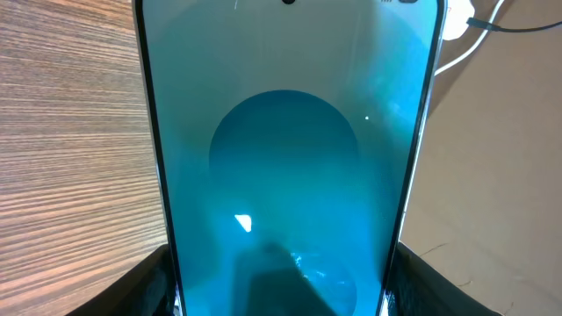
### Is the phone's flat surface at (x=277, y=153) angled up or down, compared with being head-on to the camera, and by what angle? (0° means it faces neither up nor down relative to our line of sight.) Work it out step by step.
Normal (right, down, forward): (0.06, 0.33, -0.94)
Result: down by 18 degrees

